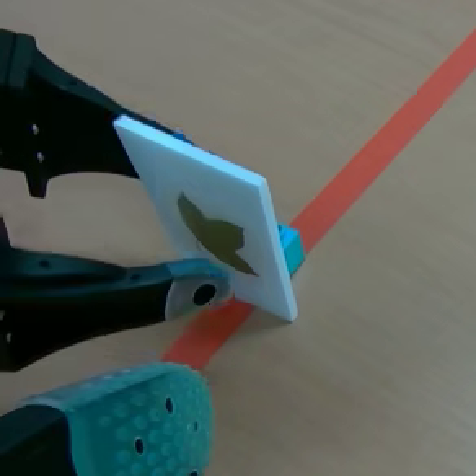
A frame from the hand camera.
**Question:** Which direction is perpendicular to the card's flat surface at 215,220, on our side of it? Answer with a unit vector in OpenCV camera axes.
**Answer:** (-0.54, 0.70, -0.46)

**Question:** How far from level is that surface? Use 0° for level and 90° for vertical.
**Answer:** 87 degrees

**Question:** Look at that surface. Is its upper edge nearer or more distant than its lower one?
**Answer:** Nearer

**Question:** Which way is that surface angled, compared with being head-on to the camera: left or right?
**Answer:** Left

